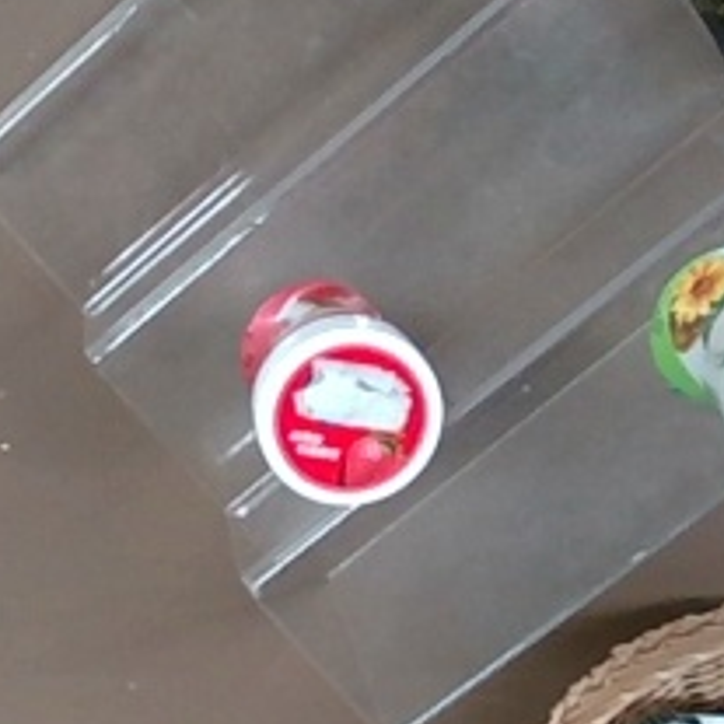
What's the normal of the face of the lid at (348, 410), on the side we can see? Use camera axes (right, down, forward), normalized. [0.18, 0.21, -0.96]
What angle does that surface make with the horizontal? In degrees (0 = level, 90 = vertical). 1 degree.
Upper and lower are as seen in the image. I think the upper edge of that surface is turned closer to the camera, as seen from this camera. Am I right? Yes.
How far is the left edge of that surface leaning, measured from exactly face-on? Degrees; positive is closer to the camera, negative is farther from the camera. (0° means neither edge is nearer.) 10
